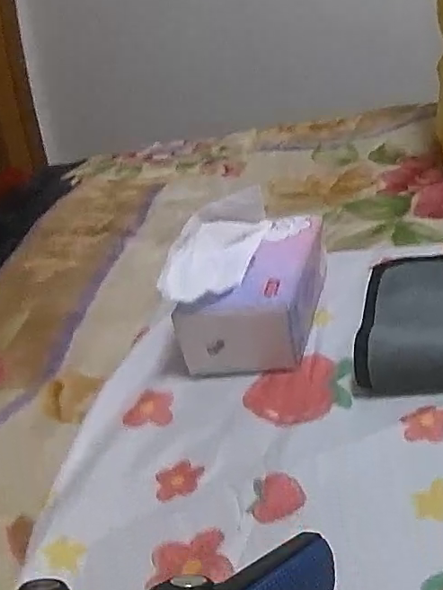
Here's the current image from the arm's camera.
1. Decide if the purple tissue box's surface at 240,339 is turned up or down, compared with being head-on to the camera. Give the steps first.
Normal (right, down, forward): x=-0.27, y=0.45, z=-0.85
Result: Down
